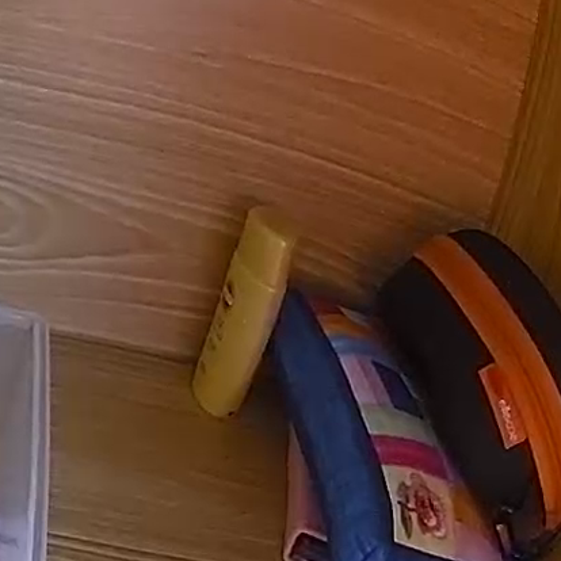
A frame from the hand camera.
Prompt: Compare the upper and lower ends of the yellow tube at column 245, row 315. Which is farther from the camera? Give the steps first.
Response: Ends: lower column 208, row 414; upper column 276, row 214
Axis, upper to lower (right, down, forward): [-0.34, 0.87, 0.35]
Result: lower

